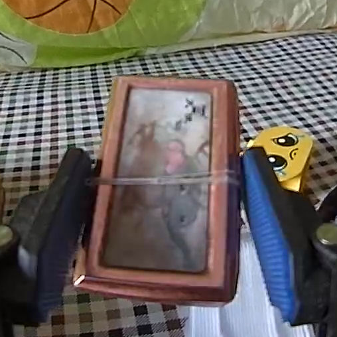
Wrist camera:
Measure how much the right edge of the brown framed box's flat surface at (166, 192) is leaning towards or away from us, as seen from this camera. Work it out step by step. Normal (right, down, forward): (0.00, -0.47, -0.88)
Result: 0 deg
